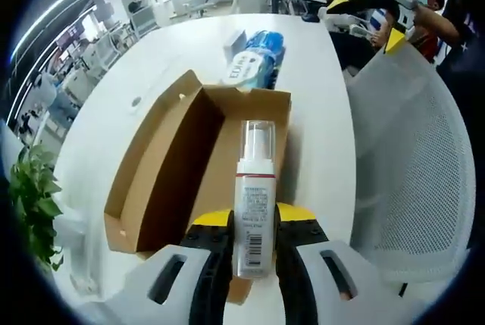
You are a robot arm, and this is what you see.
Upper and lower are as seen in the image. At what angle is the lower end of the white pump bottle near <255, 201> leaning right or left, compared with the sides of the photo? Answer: Left by 2 degrees
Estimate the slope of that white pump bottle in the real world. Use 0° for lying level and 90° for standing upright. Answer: 9 degrees
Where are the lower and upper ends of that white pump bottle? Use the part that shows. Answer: <252, 279> and <256, 120>
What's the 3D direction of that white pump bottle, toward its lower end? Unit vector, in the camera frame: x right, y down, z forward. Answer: x=-0.04, y=0.98, z=-0.19
